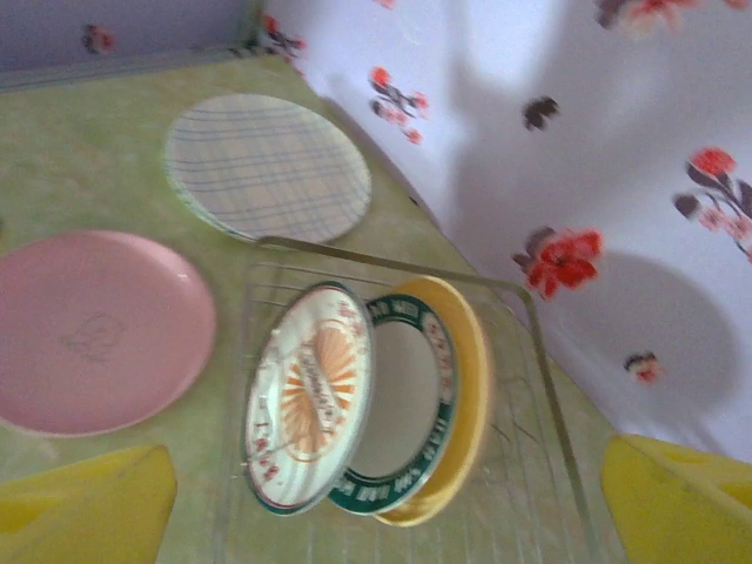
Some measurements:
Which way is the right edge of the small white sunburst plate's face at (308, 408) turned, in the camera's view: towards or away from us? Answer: towards us
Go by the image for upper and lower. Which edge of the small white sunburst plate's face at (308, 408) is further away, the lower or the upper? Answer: the upper edge
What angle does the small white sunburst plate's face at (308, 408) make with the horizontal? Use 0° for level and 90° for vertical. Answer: 70 degrees
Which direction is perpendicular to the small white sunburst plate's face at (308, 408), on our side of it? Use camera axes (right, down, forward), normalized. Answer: (-0.74, -0.35, -0.57)
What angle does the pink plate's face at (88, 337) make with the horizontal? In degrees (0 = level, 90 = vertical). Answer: 2 degrees
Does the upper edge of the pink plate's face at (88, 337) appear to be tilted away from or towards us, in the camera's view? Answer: away from us
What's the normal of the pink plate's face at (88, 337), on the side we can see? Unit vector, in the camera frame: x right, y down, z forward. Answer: (0.37, -0.49, -0.79)
